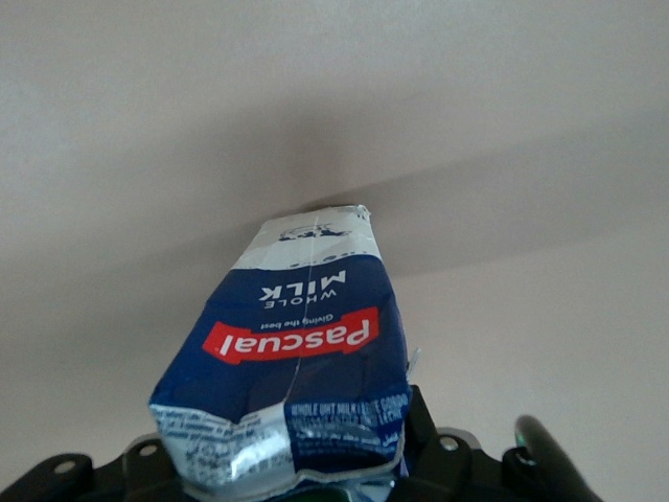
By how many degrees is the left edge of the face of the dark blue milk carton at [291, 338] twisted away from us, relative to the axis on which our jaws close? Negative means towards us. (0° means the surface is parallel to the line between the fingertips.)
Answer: 6
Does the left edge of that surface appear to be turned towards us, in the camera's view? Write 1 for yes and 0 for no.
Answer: 0
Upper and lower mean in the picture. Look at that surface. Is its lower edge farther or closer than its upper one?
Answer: Closer
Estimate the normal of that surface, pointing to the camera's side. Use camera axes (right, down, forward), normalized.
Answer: (-0.12, -0.93, -0.34)
